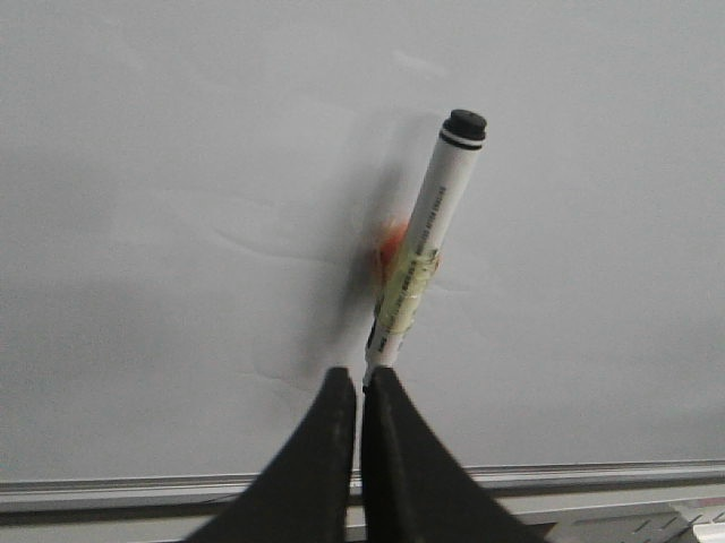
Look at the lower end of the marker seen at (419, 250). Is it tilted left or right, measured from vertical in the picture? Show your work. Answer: Ends: lower (366, 384); upper (473, 112)
Result: Left
